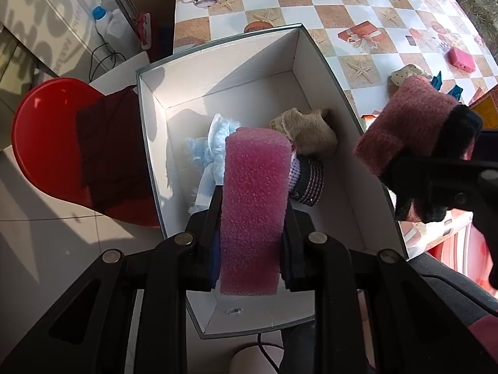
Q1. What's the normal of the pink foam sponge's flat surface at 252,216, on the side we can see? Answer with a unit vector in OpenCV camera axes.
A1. x=-0.01, y=0.30, z=-0.95

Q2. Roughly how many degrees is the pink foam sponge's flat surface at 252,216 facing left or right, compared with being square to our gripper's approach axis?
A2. 1 degree left.

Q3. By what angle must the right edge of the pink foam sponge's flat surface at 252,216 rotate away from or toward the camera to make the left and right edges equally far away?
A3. Turn it 1 degree toward the camera.

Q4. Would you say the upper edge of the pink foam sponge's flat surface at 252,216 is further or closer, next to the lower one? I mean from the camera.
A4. Closer.

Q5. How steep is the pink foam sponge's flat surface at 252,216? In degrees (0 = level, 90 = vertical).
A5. 23 degrees.

